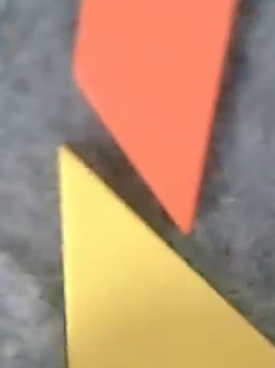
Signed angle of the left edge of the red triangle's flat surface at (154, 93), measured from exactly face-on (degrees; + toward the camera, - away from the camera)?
-12

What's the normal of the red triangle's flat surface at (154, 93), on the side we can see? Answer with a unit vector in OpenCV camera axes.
(-0.23, 0.22, -0.95)

